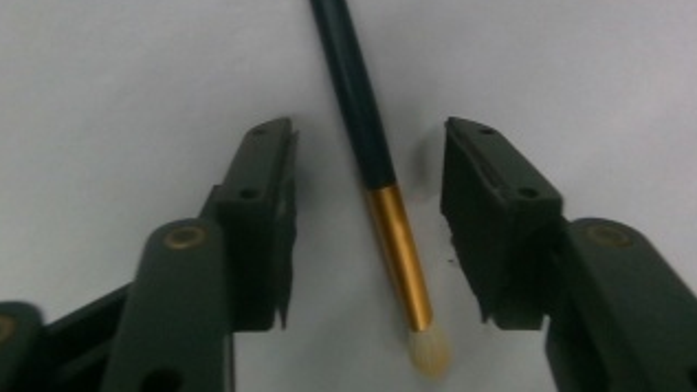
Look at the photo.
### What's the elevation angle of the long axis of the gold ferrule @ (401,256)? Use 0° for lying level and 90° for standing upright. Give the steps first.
Ends: lower (424,329); upper (380,189)
Axis, upper to lower (right, down, forward): x=0.30, y=0.89, z=0.35
Up: x=0.17, y=0.31, z=-0.94
Result: 0 deg

